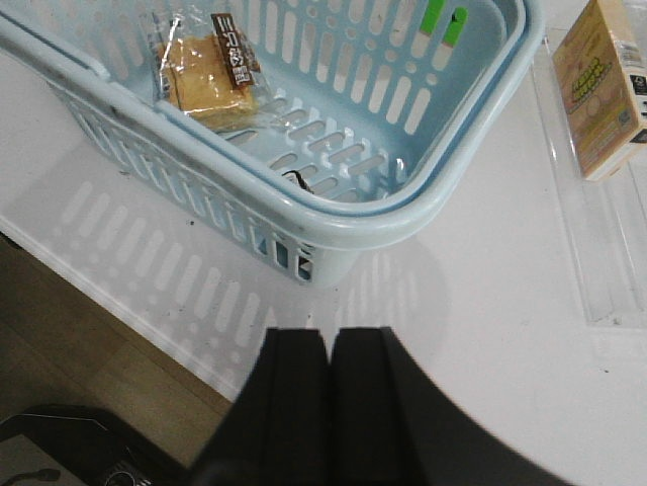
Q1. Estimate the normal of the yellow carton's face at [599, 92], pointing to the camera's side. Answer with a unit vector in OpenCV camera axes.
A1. (-0.99, -0.04, -0.11)

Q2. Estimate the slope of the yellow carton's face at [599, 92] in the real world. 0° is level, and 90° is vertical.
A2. 89°

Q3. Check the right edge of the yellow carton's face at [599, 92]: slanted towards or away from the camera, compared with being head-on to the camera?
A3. towards

